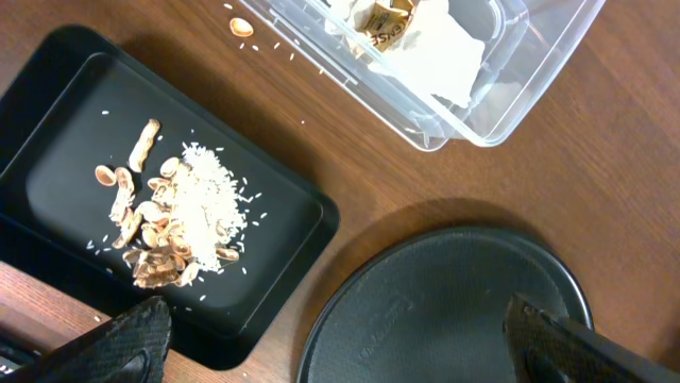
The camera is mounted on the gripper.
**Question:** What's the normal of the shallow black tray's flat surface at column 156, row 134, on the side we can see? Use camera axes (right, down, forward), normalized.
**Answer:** [0.19, 0.11, -0.97]

